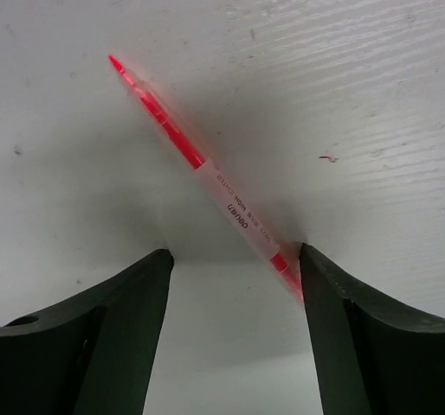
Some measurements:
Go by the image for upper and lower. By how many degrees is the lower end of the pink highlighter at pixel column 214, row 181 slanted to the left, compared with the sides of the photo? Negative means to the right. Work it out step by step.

Ends: lower column 307, row 298; upper column 111, row 53
Result: -39

